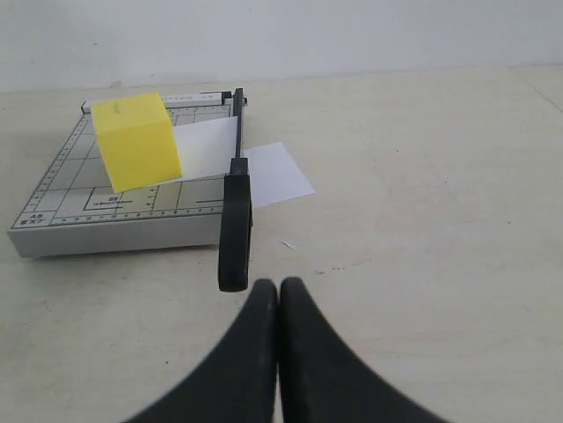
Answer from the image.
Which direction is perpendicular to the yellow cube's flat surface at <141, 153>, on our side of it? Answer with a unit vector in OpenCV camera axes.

x=0.38, y=0.58, z=-0.72

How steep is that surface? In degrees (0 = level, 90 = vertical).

89°

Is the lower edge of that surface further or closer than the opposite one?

further

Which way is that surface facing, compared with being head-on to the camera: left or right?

right

